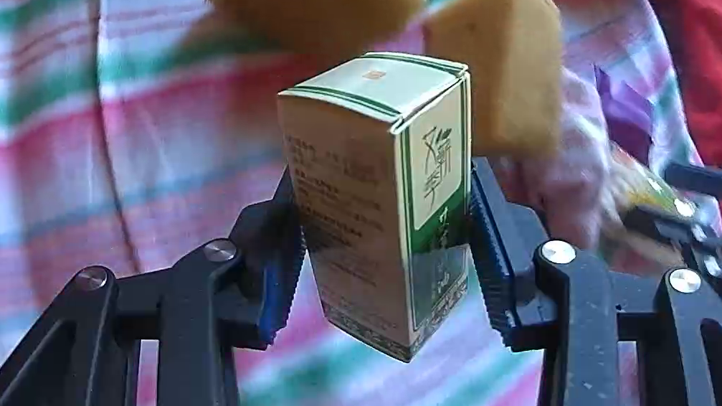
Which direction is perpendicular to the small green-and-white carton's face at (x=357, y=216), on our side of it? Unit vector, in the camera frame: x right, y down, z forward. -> x=-0.53, y=0.54, z=-0.65
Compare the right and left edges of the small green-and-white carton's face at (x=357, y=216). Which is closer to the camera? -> right
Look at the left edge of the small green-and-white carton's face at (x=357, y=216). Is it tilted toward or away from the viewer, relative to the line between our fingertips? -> away
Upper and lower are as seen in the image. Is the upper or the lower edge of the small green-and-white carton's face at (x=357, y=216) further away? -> lower
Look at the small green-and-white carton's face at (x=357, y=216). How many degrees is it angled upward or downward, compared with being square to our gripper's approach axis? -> down by 4°
